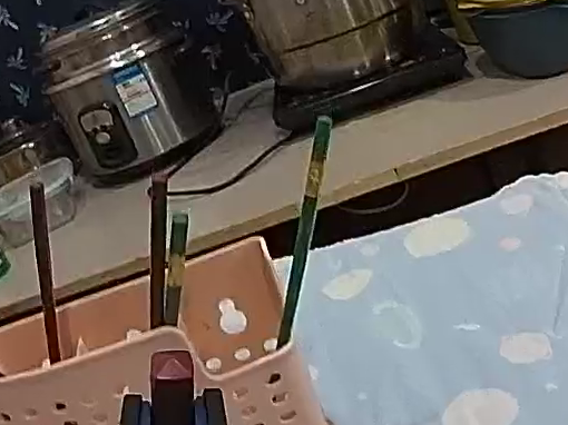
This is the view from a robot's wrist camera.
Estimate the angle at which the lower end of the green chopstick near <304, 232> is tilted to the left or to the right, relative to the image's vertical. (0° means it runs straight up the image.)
11 degrees to the left

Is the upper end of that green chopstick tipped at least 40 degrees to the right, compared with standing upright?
No

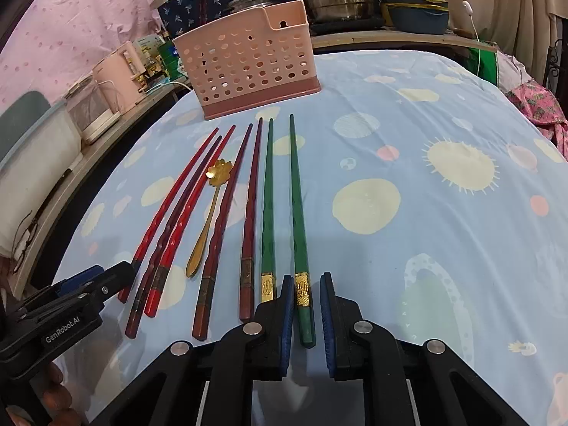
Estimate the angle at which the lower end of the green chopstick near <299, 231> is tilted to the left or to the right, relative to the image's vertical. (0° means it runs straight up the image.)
4 degrees to the right

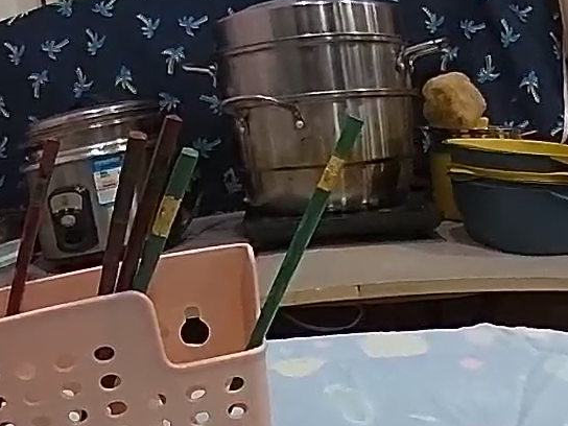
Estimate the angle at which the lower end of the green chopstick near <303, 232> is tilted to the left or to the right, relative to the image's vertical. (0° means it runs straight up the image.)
24 degrees to the left

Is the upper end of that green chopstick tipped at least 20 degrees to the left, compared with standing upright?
No

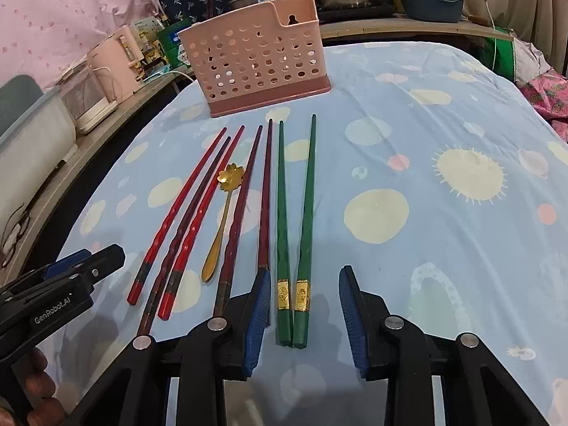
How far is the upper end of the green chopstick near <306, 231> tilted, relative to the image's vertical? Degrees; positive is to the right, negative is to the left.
4

